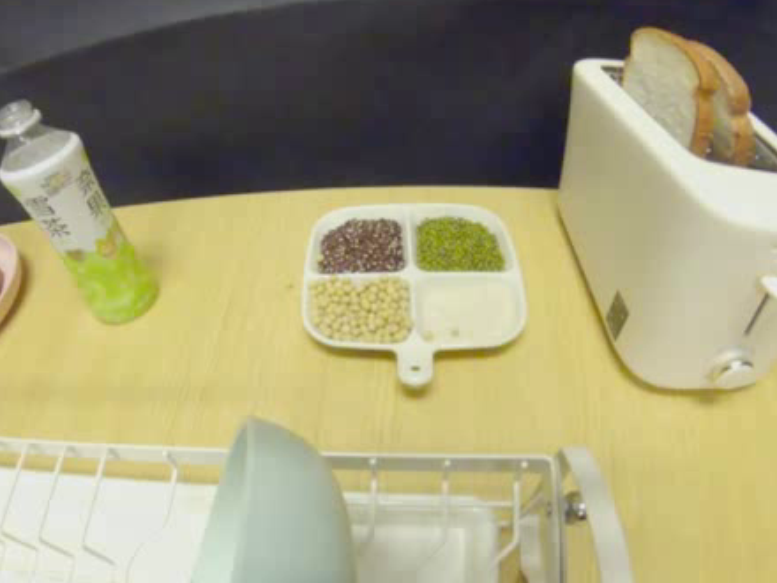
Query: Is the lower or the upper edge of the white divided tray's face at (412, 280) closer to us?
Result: lower
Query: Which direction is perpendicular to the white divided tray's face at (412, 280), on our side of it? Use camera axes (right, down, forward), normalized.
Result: (-0.01, -0.71, -0.70)
